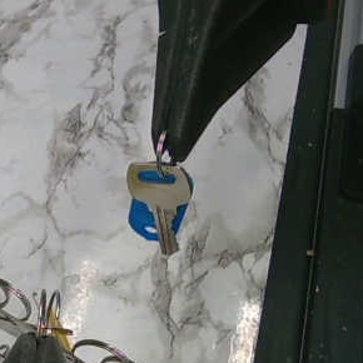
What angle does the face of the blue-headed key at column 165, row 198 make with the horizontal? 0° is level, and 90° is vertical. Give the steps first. Normal (right, down, forward): [-0.07, 0.53, -0.85]
Up: [0.15, -0.61, -0.77]
Result: 71 deg
